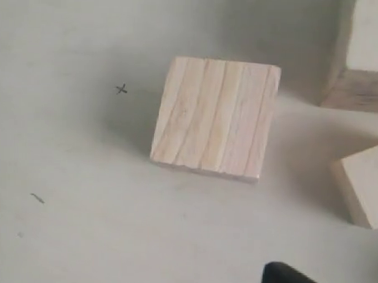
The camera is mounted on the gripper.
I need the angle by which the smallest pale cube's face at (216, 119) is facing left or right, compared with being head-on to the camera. 3 deg left
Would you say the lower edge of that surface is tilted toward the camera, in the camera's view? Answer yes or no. yes
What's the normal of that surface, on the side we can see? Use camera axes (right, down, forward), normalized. [-0.12, -0.18, -0.98]
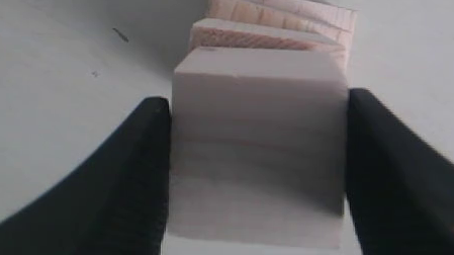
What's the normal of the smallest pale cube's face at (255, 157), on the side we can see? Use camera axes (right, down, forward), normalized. [-0.08, 0.28, -0.96]
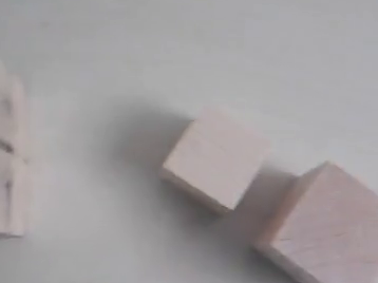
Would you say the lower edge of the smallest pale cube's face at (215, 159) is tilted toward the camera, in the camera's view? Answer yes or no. yes
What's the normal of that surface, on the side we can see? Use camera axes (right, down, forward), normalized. [0.04, -0.25, -0.97]
